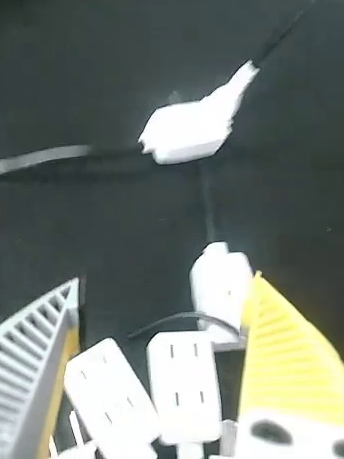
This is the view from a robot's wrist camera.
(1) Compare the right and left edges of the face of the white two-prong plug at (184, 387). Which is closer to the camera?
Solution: Left.
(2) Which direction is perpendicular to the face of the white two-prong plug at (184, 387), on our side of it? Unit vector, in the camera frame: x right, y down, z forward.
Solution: [0.18, -0.42, -0.89]
